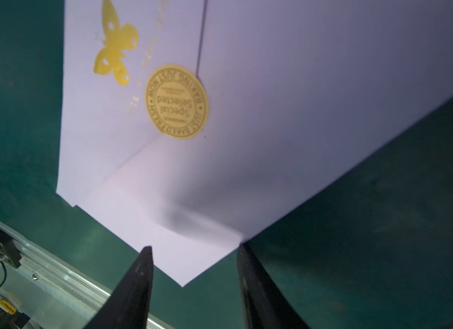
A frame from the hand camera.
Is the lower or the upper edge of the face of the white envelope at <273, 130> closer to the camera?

Upper.

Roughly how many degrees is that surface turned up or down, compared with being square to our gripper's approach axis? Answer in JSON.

{"direction": "down", "degrees": 4}

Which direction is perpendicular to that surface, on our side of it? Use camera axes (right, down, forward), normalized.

[-0.19, 0.52, -0.84]

